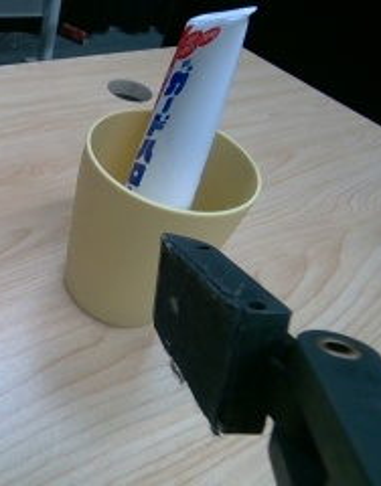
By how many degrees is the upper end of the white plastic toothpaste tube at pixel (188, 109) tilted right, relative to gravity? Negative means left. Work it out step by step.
Ends: upper (223, 1); lower (157, 202)
Axis, lower to upper (right, down, forward): (0.32, -0.91, -0.25)
Up: (0.38, -0.68, -0.63)
Result: -6
